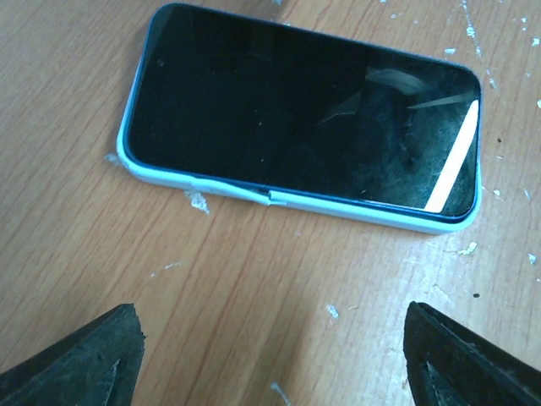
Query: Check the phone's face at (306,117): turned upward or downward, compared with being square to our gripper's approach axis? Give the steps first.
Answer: Normal (right, down, forward): (0.14, -0.23, -0.96)
Fingers: (0.00, -0.42, 0.91)
Result: Up.
